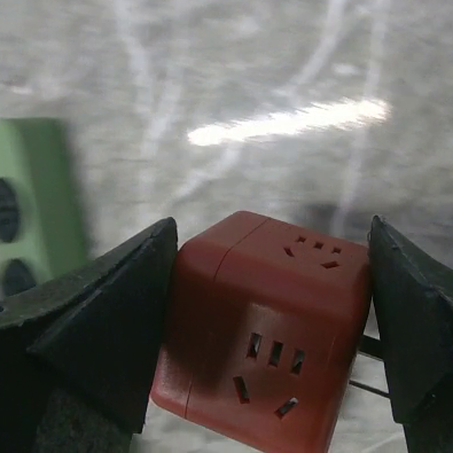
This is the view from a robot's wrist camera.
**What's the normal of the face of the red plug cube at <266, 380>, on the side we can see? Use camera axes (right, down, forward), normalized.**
x=-0.42, y=0.08, z=-0.91

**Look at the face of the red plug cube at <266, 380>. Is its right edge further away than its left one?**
No.

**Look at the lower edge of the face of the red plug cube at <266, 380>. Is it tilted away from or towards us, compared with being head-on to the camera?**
Away.

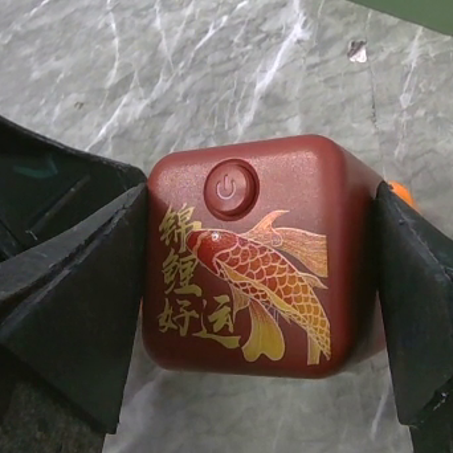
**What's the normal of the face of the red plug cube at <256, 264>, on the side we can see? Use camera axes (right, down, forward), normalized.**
x=-0.43, y=-0.09, z=-0.90

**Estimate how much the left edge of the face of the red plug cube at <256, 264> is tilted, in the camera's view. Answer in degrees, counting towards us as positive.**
-22

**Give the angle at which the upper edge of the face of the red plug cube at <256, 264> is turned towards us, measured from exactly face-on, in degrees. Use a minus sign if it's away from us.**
-1

